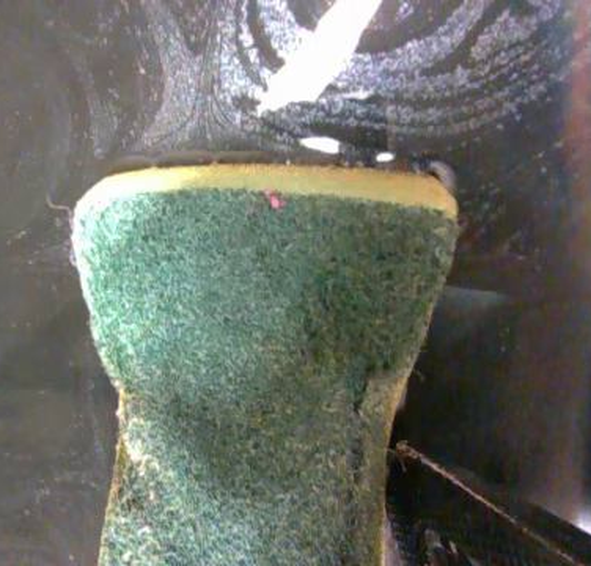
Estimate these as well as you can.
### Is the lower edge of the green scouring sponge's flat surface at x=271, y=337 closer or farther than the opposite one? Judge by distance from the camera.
farther

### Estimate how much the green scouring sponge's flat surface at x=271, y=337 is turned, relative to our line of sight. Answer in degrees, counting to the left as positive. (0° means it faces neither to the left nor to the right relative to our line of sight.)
-1

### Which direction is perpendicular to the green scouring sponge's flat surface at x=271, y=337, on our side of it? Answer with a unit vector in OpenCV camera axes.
[0.07, 0.22, -0.97]

